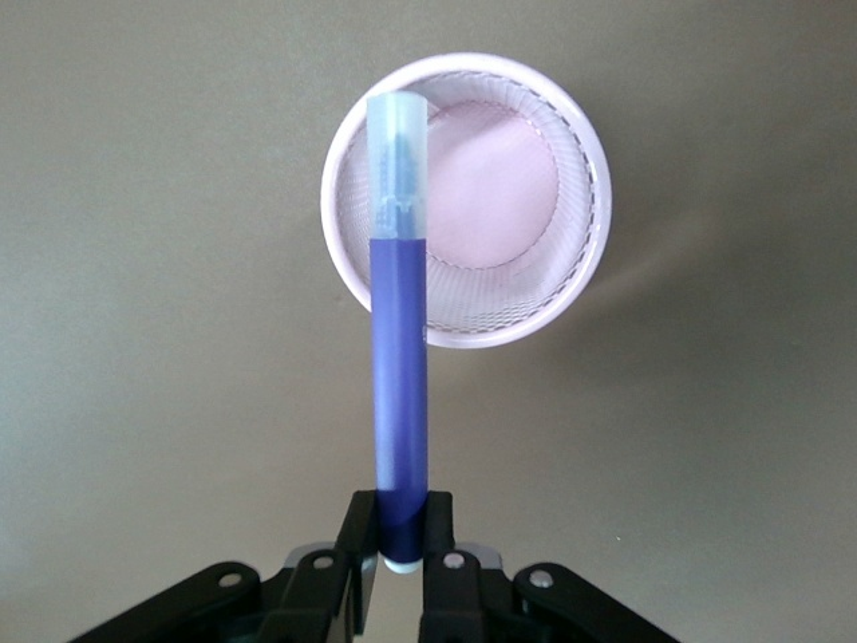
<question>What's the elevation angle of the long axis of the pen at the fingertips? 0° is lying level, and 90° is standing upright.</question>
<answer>9°</answer>
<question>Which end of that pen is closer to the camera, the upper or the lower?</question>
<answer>The upper end</answer>
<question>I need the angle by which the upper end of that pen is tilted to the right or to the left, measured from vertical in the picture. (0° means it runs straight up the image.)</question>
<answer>0°</answer>
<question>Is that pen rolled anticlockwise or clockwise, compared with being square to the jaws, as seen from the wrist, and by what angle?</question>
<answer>2° clockwise</answer>
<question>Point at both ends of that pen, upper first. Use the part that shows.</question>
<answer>(400, 91) and (400, 572)</answer>
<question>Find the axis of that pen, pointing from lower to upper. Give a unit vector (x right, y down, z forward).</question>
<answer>(0.01, -0.99, -0.17)</answer>
